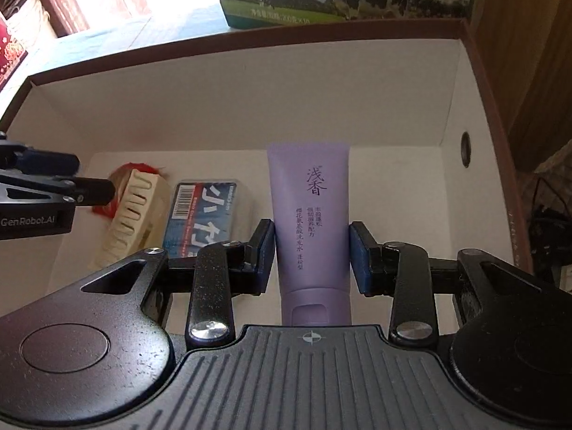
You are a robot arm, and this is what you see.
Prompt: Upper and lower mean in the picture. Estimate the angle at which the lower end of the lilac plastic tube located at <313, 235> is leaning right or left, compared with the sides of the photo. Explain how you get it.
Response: Ends: lower <317, 326>; upper <309, 143>
Result: Right by 3°

